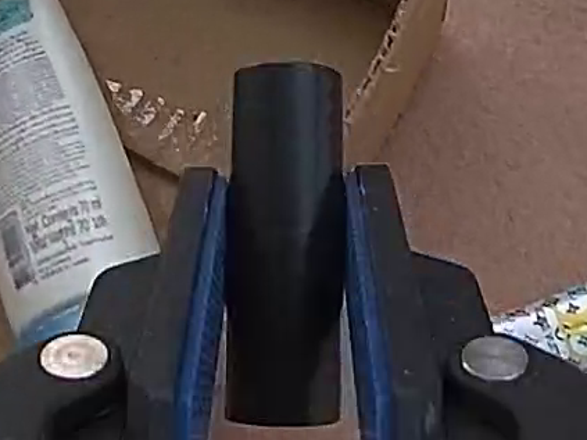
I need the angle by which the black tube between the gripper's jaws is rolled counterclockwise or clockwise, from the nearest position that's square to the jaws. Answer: 1° clockwise.
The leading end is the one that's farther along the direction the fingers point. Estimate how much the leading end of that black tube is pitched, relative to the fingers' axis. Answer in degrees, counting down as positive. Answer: -52
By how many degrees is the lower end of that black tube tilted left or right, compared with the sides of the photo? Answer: 1° left.
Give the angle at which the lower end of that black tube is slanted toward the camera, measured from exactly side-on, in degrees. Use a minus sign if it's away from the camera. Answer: 5
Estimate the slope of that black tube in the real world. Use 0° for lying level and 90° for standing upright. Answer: 14°.
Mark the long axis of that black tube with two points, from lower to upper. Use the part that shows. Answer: <284, 427> and <291, 61>
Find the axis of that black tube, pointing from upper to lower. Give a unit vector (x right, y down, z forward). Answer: (-0.02, 0.99, -0.11)
